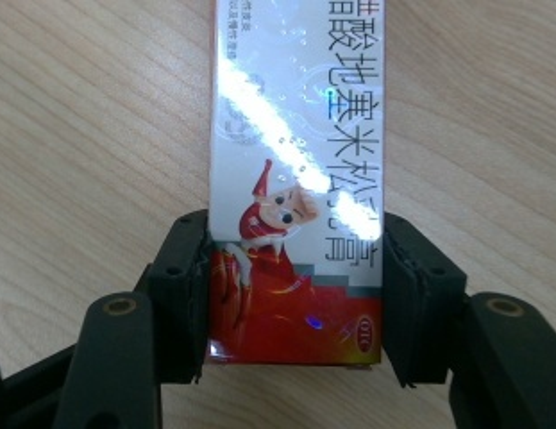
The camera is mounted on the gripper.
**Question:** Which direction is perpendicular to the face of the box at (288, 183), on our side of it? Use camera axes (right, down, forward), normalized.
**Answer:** x=0.00, y=-0.02, z=-1.00

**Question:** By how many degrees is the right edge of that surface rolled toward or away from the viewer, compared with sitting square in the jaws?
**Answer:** 4 degrees toward

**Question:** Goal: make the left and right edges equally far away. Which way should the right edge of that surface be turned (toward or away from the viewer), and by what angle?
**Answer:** Turn it 1 degree toward the viewer

